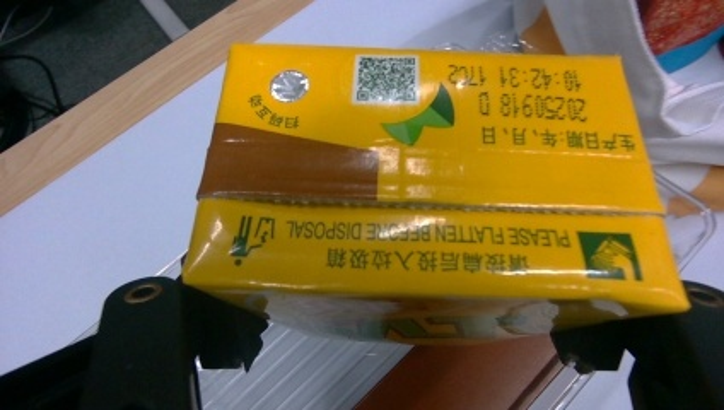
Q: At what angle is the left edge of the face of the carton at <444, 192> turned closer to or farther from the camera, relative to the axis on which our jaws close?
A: 1° farther
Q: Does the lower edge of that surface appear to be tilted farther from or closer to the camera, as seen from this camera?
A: Closer
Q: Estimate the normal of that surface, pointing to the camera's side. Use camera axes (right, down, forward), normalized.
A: (-0.02, -0.33, -0.94)
